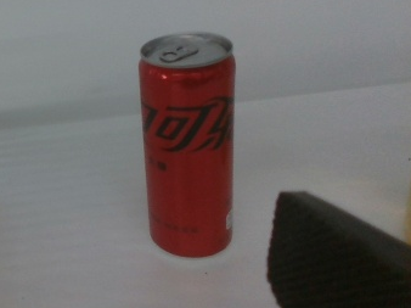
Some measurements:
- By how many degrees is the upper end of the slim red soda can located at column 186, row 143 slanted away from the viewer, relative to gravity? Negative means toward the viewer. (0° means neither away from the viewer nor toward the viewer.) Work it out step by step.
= Ends: upper column 185, row 34; lower column 189, row 256
Axis, lower to upper (right, down, forward): (0.01, -0.84, -0.54)
Up: (0.00, -0.84, -0.53)
Result: -1
